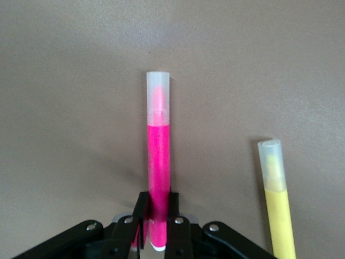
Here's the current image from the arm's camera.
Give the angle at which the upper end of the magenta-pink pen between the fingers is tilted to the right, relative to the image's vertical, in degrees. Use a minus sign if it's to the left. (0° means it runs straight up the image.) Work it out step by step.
Ends: upper (158, 71); lower (158, 251)
Result: 0
